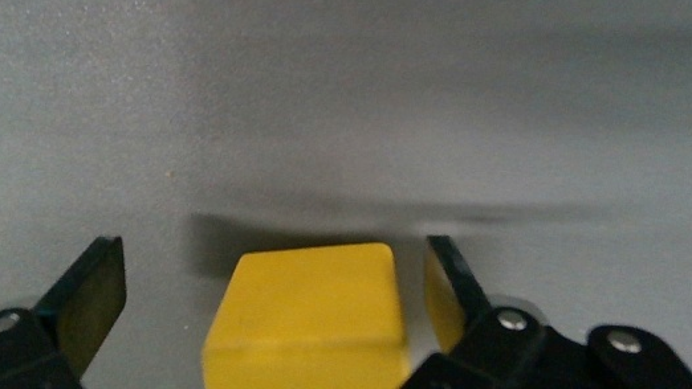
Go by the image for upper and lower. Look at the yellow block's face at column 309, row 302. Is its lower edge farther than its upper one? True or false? false
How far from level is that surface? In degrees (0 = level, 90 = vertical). 85°
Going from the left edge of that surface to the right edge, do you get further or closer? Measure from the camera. closer
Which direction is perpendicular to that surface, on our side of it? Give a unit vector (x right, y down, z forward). [-0.08, -0.90, -0.42]
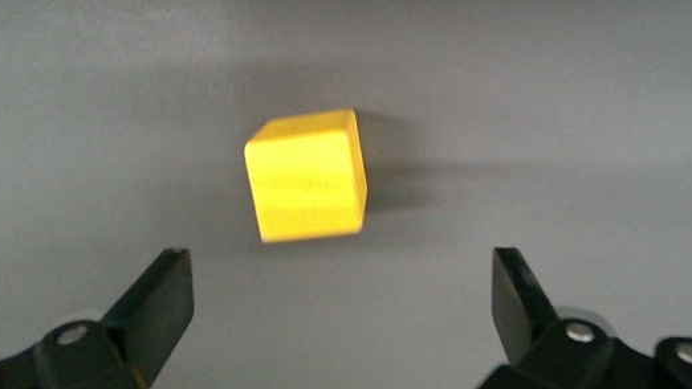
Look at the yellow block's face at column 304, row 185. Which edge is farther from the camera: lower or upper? lower
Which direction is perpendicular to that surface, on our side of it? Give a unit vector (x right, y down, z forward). [-0.03, 0.33, -0.94]
